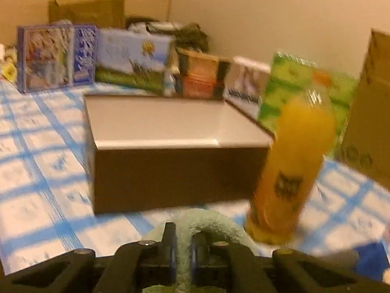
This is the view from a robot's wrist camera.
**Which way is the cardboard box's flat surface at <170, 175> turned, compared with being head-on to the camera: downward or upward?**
down

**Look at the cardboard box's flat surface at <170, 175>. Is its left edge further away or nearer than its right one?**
nearer

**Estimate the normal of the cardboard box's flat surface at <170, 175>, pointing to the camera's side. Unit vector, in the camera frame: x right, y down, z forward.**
[0.38, 0.48, -0.79]

